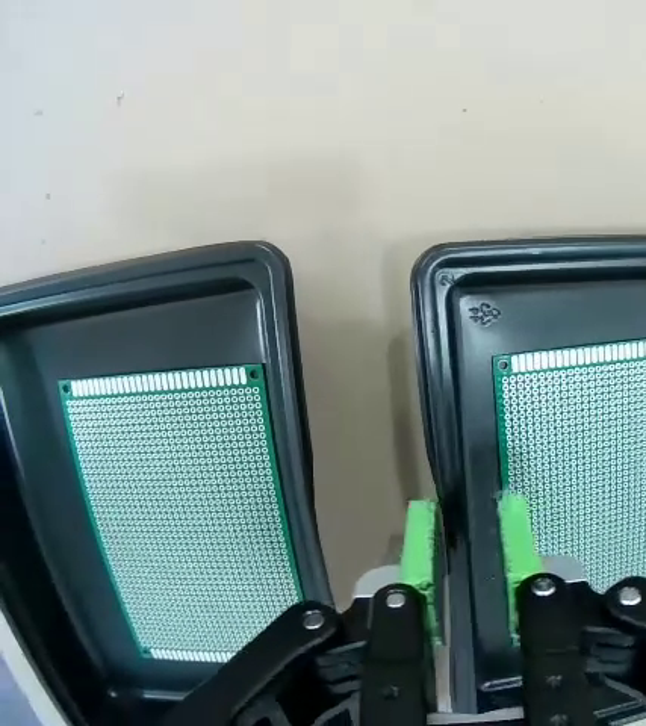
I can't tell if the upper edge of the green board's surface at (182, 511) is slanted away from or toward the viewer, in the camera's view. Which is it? Toward the viewer
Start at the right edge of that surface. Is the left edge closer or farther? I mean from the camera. Farther
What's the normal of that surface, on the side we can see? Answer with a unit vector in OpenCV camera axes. (-0.13, 0.18, -0.98)
